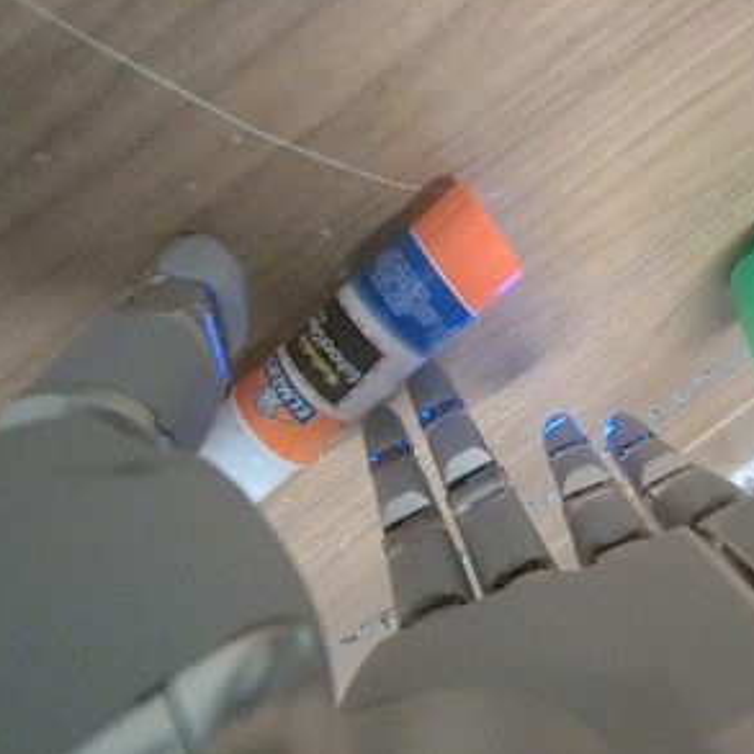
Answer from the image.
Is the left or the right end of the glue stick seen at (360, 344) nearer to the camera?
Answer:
the right end
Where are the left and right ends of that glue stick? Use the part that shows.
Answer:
(224, 476) and (490, 219)
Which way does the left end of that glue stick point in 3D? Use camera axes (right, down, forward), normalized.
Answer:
[-0.72, 0.64, 0.25]
